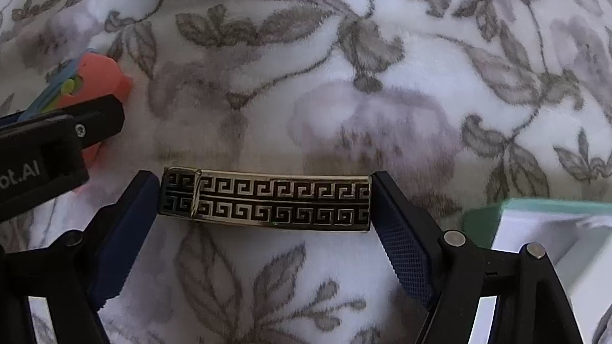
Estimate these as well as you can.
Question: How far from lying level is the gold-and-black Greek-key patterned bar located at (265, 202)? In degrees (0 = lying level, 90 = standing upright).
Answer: 0°

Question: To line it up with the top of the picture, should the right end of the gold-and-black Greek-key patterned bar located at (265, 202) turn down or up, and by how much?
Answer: turn it up by 5°

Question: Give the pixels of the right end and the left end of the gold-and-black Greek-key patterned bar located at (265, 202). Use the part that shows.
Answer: (371, 207) and (160, 188)

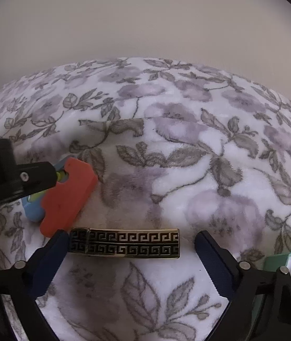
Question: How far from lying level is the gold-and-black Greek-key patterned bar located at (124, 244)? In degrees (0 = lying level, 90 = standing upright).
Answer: 1°

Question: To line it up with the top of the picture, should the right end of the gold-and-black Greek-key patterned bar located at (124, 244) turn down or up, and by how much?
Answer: turn it up by 1°

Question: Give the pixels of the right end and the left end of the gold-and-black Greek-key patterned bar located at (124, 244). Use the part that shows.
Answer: (180, 242) and (69, 241)

